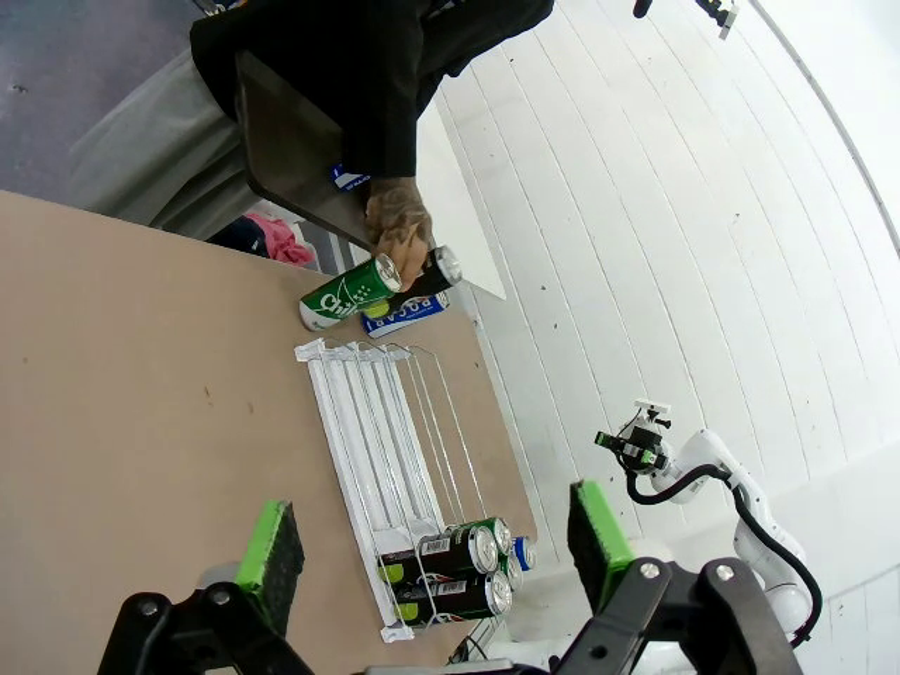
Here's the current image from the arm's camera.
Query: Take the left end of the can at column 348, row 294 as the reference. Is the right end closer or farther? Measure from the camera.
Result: Closer.
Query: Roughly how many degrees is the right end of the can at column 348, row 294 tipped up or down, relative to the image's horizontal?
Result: Up by 27 degrees.
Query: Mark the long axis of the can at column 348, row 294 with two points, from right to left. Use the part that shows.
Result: column 396, row 269 and column 301, row 318
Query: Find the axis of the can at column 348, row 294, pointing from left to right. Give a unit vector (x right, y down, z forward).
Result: x=0.87, y=-0.36, z=-0.34
